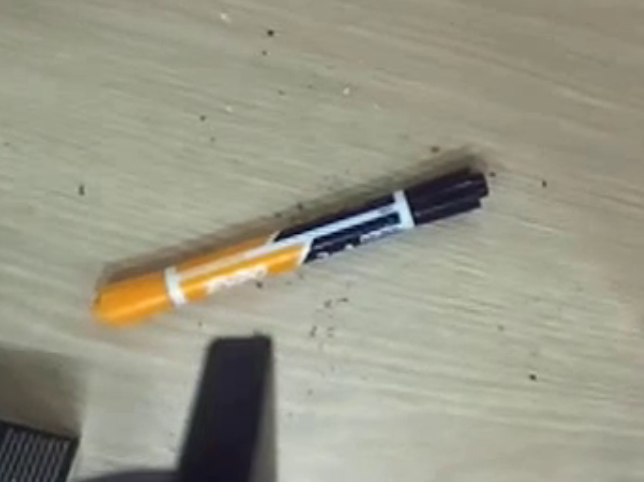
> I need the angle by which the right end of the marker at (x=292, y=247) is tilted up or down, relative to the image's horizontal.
18° up
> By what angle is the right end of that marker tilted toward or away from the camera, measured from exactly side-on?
7° toward the camera
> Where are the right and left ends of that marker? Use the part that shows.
(x=488, y=183) and (x=93, y=312)
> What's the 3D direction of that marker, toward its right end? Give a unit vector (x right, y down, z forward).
x=0.95, y=-0.31, z=-0.11
